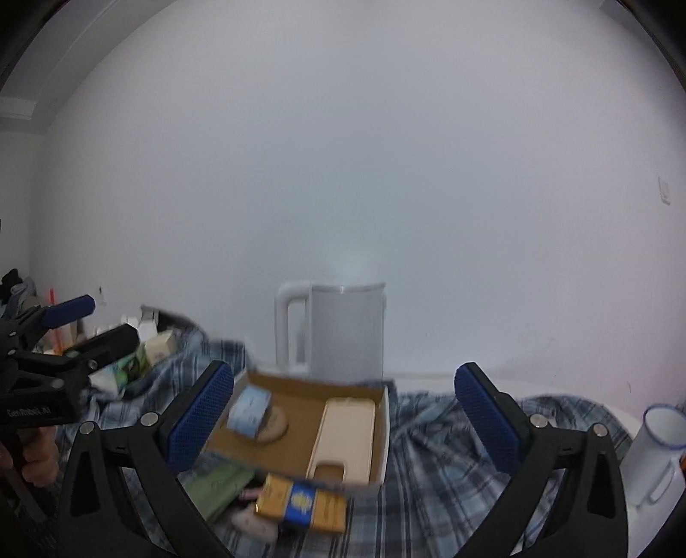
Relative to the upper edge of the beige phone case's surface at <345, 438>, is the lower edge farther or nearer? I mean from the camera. Nearer
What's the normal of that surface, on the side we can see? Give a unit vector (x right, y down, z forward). x=-0.02, y=-0.93, z=-0.38
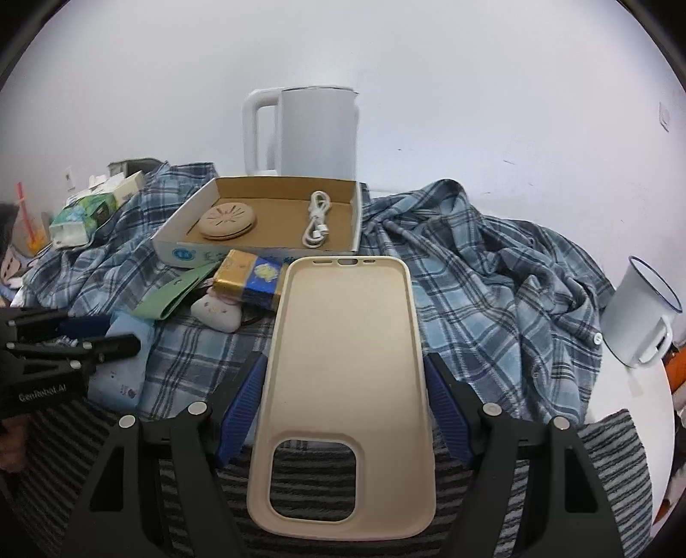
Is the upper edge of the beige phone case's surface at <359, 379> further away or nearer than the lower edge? Further away
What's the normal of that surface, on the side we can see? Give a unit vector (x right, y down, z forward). x=-0.03, y=-0.69, z=-0.73
